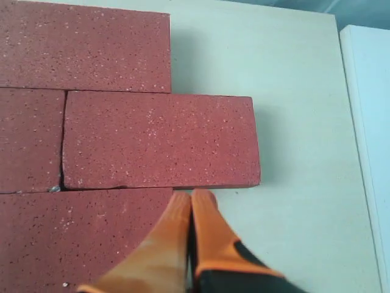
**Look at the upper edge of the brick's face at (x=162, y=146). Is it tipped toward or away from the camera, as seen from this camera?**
away

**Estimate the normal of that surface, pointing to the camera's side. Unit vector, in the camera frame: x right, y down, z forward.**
(0.18, -0.21, -0.96)

